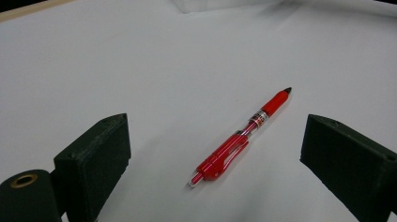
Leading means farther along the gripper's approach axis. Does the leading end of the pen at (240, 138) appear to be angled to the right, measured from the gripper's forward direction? Yes.
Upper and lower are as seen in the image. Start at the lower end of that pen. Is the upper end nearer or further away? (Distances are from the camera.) Further away.
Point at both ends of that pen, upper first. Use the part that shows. (289, 87) and (192, 188)
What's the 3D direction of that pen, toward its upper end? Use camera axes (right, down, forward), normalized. [0.68, -0.54, 0.49]
